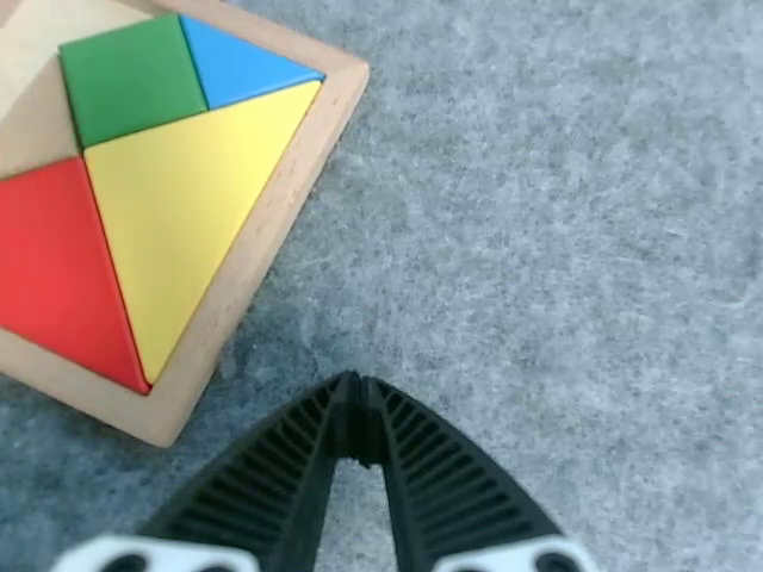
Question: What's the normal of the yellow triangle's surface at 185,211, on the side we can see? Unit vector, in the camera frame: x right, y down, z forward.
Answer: (0.04, -0.23, -0.97)

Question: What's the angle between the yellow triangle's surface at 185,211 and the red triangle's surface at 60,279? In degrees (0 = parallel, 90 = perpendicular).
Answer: 2 degrees.

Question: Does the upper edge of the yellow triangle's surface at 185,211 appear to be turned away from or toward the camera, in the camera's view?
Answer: Away from the camera.

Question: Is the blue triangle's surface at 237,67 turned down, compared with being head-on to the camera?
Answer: No.

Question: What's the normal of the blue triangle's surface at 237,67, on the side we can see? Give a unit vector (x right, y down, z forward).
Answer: (0.03, -0.27, -0.96)

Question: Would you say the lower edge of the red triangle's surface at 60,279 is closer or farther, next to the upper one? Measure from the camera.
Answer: Closer.

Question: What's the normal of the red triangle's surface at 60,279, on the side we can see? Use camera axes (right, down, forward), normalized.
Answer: (0.01, -0.24, -0.97)

